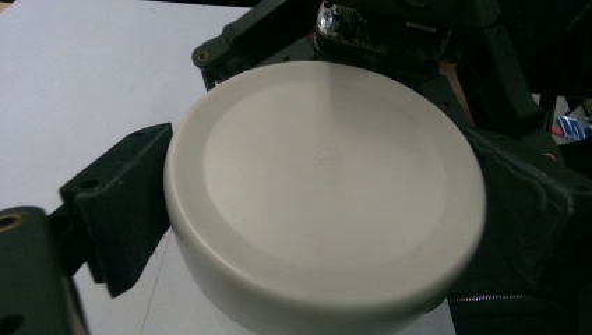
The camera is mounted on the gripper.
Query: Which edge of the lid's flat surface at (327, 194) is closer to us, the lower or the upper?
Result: lower
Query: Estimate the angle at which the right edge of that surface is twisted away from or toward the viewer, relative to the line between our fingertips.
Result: 3° away
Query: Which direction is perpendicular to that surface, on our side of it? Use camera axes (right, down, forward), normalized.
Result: (0.06, -0.56, -0.82)
